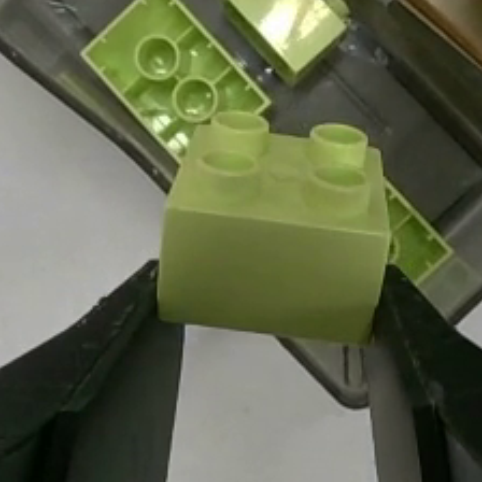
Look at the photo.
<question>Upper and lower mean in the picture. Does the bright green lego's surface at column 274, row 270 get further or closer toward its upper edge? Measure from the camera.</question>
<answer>closer</answer>
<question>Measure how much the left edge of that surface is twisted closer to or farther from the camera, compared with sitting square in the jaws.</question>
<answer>1 deg farther</answer>
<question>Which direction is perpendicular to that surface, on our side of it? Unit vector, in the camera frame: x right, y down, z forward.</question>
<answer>[-0.09, 0.44, -0.89]</answer>
